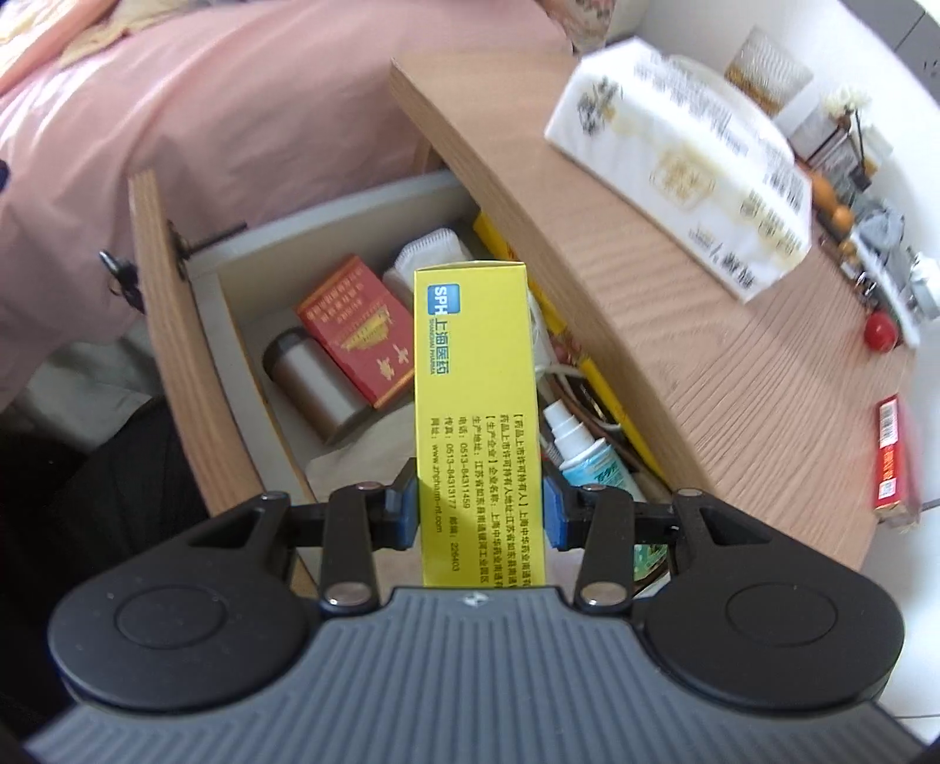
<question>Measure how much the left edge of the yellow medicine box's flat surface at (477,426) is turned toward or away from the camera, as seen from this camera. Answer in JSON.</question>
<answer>{"direction": "none", "degrees": 0}</answer>
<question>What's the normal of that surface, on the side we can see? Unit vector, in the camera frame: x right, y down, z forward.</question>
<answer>[-0.02, -0.19, -0.98]</answer>
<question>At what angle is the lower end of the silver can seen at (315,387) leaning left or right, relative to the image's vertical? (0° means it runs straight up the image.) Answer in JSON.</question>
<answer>{"direction": "right", "degrees": 39}</answer>
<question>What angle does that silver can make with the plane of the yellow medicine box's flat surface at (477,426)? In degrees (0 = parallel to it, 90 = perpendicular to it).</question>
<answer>2 degrees</answer>
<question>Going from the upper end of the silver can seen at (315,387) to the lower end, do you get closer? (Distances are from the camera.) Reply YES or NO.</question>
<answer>YES</answer>
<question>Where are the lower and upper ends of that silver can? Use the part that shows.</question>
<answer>(356,436) and (276,336)</answer>
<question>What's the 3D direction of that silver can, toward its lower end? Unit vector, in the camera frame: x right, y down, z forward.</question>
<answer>[0.69, 0.71, -0.12]</answer>
